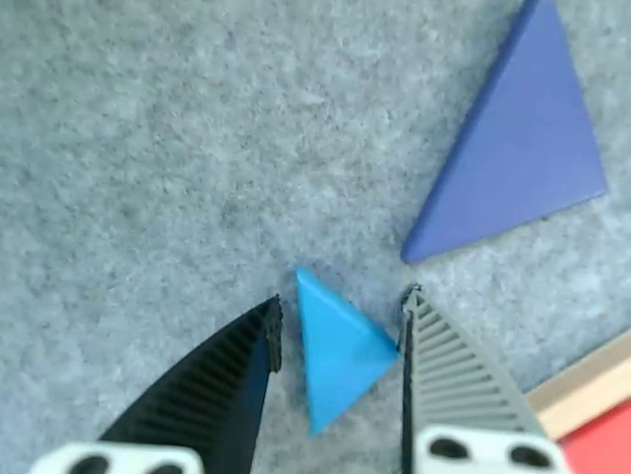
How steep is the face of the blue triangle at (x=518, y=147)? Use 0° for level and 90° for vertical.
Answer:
0°.
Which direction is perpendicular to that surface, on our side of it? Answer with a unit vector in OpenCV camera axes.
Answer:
x=-0.02, y=0.28, z=-0.96
